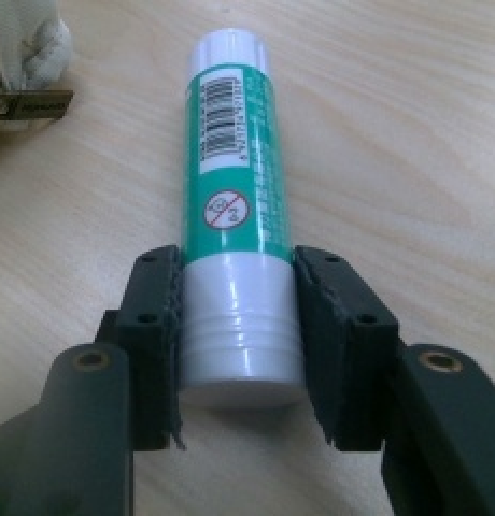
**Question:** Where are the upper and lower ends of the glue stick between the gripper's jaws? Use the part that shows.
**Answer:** [232, 28] and [240, 407]

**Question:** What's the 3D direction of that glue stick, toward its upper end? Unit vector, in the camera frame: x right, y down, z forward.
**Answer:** x=-0.03, y=-0.88, z=0.47

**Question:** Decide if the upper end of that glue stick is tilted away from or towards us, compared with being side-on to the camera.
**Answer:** Away.

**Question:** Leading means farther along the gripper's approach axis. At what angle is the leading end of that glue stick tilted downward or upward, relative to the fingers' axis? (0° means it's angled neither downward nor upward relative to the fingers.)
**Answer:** Up by 44°.

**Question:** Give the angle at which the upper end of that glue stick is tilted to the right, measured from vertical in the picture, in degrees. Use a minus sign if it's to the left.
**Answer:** -1

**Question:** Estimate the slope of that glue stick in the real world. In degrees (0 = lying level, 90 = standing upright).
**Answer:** 1°.

